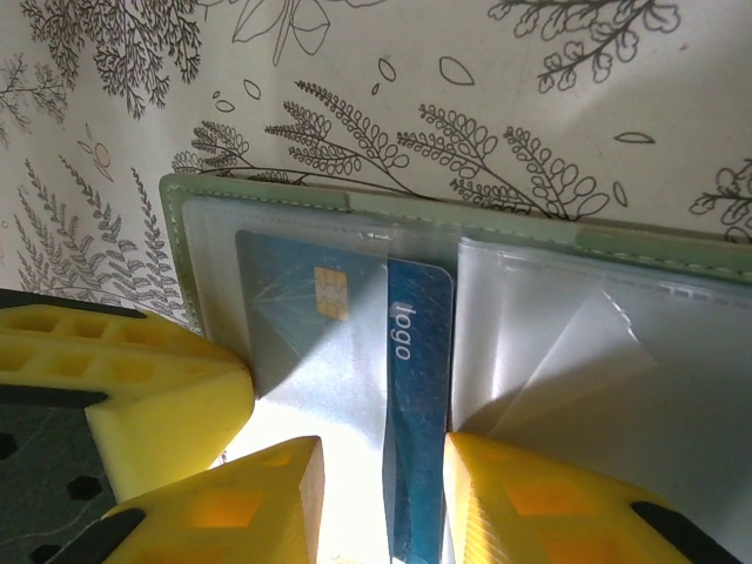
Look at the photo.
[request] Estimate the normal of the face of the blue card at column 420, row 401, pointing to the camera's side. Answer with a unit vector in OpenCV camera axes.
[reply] (-0.51, 0.32, -0.80)
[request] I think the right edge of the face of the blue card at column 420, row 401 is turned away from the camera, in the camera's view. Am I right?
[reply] No
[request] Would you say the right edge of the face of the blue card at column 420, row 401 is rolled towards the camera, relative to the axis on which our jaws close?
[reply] Yes
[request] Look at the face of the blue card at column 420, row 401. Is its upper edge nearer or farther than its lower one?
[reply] Nearer
